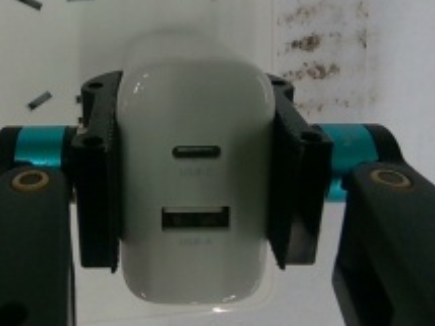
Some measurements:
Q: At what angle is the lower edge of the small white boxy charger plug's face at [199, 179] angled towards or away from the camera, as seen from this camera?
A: Away from the camera by 25°
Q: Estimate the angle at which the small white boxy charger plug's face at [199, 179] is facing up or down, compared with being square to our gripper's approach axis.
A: Up by 5°
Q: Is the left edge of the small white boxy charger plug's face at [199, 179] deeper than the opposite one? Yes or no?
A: No
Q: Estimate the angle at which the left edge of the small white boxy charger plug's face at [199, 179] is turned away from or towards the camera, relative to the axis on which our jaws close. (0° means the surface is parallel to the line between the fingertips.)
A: Towards the camera by 1°
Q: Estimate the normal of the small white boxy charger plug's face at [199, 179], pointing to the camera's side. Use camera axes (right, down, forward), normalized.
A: (0.19, 0.39, -0.90)
